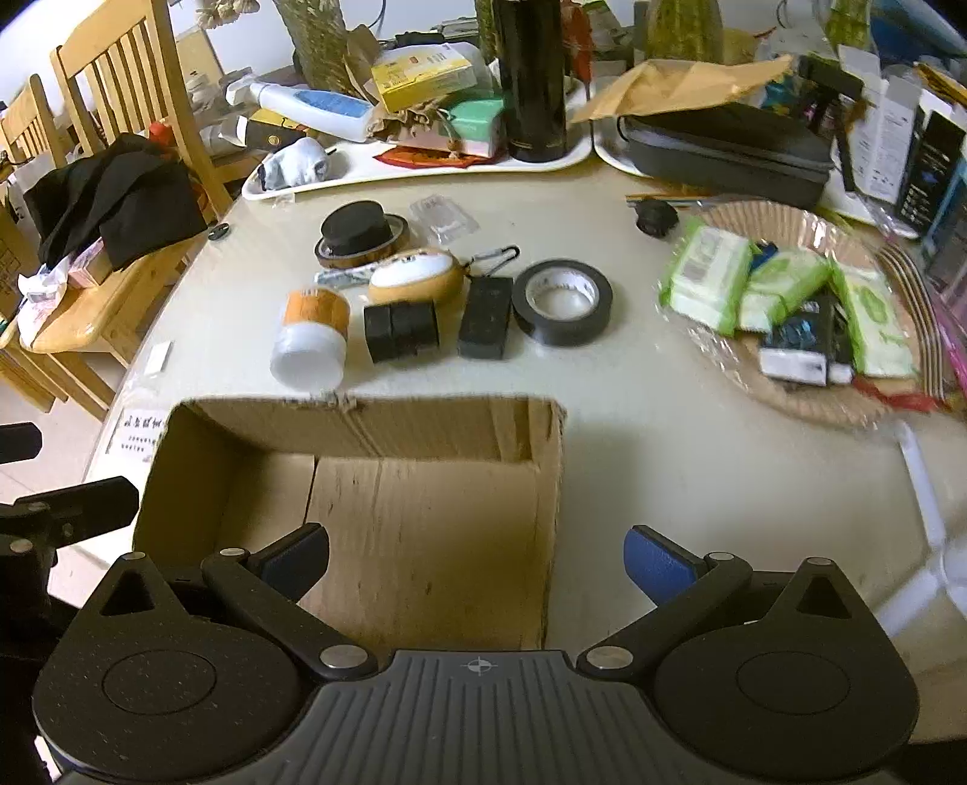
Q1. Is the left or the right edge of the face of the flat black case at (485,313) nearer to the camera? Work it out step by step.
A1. Normal (right, down, forward): [-0.13, -0.50, -0.86]
Result: Right.

